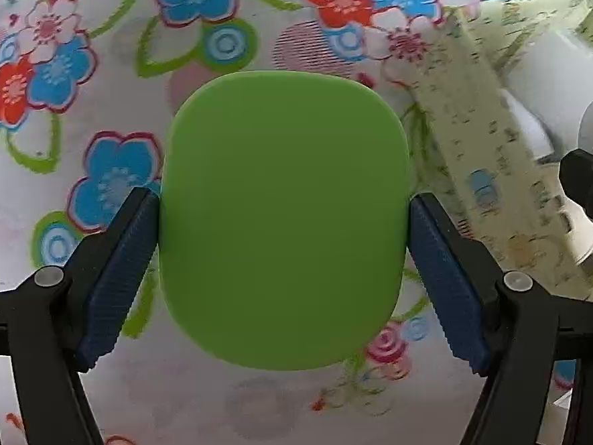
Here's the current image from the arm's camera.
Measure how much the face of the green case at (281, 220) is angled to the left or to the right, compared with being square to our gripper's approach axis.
2° left.
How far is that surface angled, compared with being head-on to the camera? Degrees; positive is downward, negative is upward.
6
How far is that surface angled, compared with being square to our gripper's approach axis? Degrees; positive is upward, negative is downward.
28
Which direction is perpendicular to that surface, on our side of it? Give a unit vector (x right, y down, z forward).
(0.02, 0.11, -0.99)
